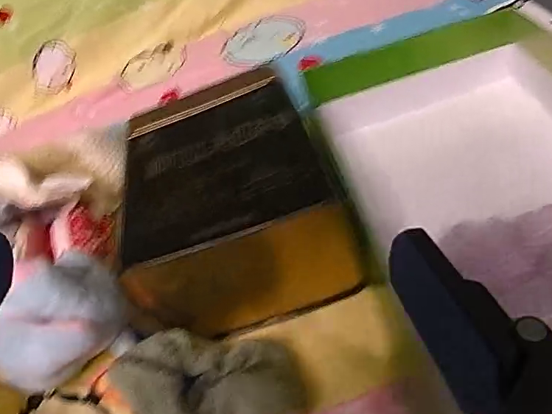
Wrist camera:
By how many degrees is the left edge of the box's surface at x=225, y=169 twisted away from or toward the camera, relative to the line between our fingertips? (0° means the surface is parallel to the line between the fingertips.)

Away by 21°

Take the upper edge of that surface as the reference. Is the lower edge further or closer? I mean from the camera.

Closer

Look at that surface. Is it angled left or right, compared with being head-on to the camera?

Left

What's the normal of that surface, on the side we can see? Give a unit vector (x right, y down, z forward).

(-0.26, -0.62, -0.74)

